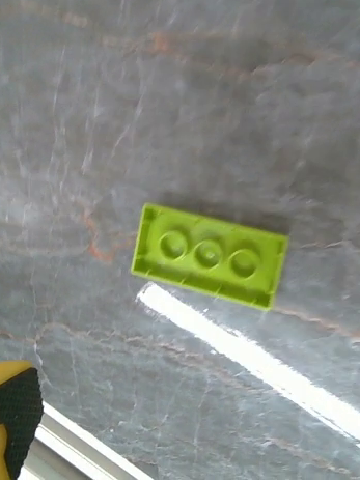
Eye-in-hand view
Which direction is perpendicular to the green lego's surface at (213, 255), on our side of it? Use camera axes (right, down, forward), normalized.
x=-0.31, y=0.12, z=-0.94
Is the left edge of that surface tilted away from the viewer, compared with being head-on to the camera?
Yes.
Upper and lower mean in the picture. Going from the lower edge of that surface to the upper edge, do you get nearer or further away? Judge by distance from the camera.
Nearer.
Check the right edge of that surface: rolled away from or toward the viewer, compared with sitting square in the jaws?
Toward.
